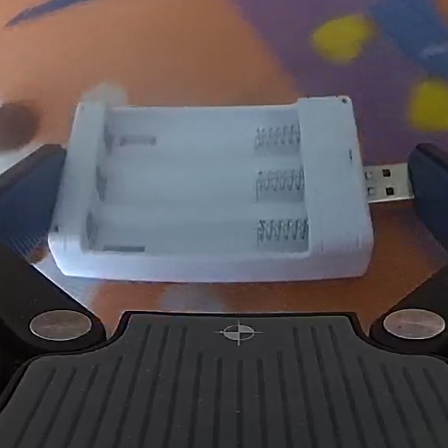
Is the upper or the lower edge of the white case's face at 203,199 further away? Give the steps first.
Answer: Normal (right, down, forward): (-0.06, -0.42, -0.91)
Result: upper
